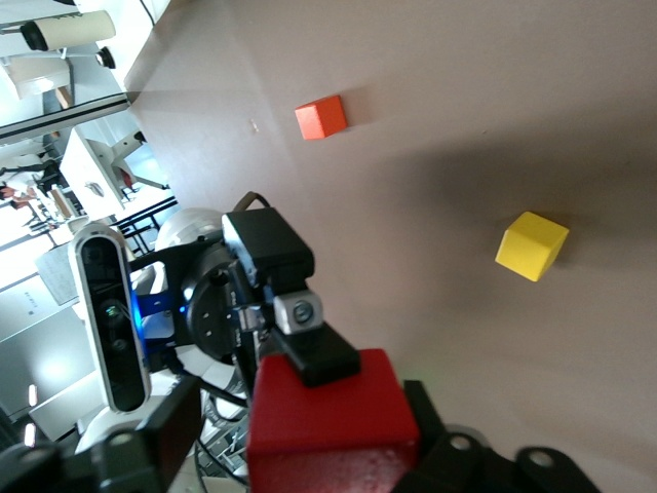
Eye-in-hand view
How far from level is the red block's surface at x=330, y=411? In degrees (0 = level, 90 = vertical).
76°
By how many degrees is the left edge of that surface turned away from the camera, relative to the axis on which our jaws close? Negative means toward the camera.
4
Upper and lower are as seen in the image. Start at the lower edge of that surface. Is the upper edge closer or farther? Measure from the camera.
farther
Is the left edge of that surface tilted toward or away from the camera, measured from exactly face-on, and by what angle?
7° away
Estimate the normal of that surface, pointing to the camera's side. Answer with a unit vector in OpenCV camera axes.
[-0.08, -0.95, -0.30]
